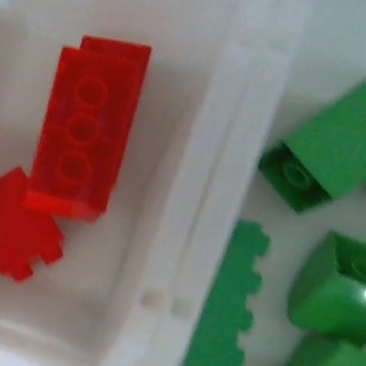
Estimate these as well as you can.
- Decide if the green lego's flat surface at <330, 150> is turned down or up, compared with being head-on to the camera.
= up
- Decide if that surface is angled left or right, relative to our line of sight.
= right
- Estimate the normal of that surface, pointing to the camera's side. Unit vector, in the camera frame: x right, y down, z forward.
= x=0.16, y=-0.20, z=-0.97
